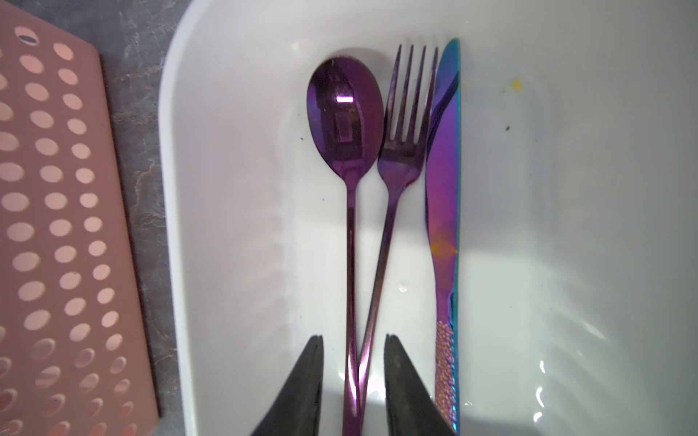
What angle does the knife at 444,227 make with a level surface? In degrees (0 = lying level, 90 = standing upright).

1°

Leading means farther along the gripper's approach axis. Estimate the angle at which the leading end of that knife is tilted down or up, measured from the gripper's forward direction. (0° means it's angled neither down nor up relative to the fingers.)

68° up

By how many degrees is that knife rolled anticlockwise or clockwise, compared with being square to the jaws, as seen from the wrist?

2° anticlockwise

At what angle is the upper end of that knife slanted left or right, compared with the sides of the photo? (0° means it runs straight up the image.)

0°

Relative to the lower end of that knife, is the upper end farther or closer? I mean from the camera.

closer

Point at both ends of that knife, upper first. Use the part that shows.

442,41 and 445,430

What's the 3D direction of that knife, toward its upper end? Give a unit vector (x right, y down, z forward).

[-0.04, -0.99, -0.12]

